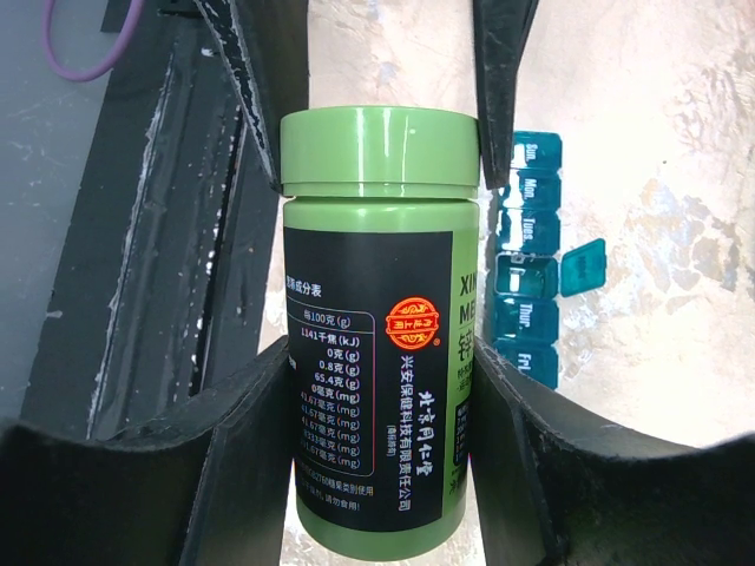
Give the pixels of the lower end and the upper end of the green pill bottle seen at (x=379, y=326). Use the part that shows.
(x=387, y=560) and (x=373, y=106)
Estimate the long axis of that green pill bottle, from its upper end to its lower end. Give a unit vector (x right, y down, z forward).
(0.03, 0.98, 0.19)
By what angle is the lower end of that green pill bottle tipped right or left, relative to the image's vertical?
2° right
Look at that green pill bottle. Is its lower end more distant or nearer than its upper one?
more distant
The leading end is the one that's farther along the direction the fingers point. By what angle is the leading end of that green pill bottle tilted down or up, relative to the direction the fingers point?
52° up
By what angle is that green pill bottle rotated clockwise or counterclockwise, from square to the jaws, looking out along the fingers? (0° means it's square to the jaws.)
2° counterclockwise
